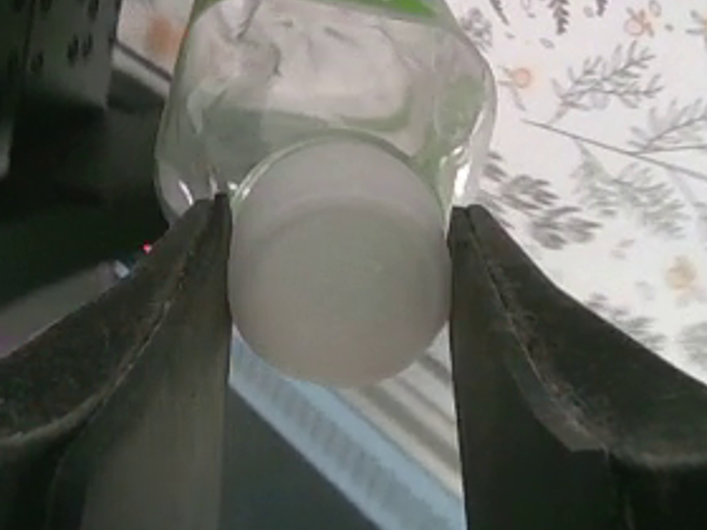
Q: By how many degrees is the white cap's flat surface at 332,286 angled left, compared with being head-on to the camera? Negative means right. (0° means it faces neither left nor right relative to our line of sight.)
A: -1
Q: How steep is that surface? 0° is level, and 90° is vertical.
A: 50°
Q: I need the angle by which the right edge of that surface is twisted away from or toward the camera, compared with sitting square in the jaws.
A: 3° away
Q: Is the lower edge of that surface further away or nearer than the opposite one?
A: further away
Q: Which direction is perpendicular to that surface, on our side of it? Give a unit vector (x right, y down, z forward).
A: [0.04, 0.43, -0.90]
